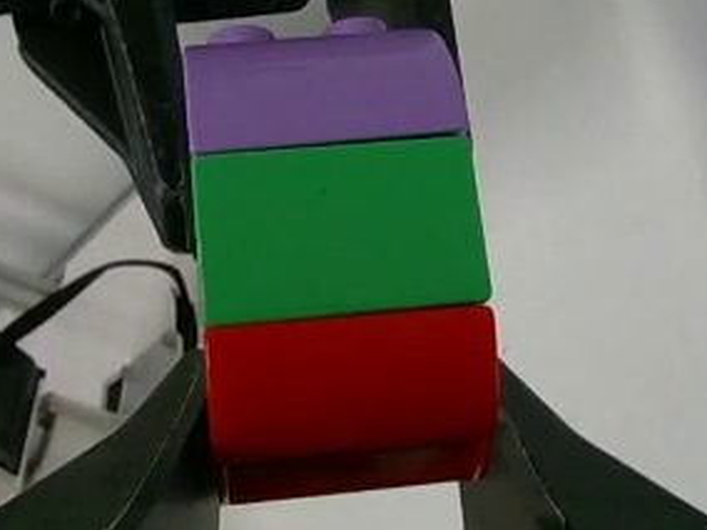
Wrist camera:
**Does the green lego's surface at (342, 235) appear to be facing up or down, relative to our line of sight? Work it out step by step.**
Normal (right, down, forward): (0.05, -0.24, -0.97)
Result: Up.

